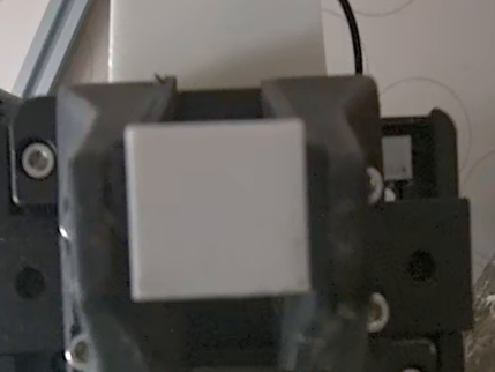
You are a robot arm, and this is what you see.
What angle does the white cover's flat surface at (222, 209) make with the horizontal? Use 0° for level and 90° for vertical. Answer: 85 deg
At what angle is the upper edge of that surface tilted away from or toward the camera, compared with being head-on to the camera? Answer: away by 4 deg
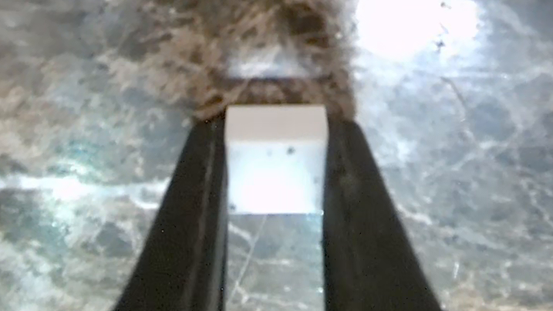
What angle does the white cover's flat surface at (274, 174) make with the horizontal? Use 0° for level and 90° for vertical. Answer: 6 deg
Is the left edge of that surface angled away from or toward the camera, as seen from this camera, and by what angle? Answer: 0 deg
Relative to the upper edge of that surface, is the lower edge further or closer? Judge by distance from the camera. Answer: further
